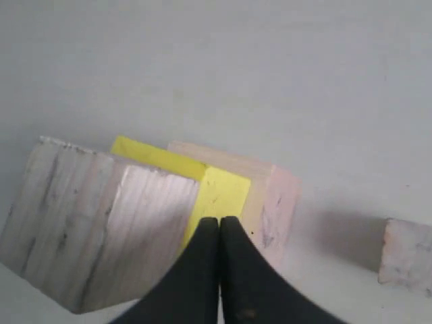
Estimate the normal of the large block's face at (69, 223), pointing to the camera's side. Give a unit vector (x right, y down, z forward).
(-0.44, -0.16, -0.88)
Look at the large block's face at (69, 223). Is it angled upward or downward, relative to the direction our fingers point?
Upward.
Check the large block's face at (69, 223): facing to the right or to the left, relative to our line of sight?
To the left.
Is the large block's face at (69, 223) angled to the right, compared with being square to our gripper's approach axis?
No.
